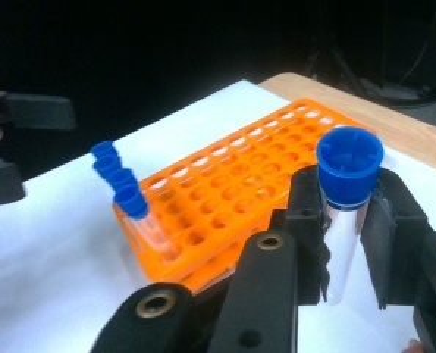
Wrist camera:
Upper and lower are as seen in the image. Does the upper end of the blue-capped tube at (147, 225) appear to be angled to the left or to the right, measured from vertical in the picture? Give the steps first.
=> Ends: upper (122, 188); lower (172, 260)
Result: left
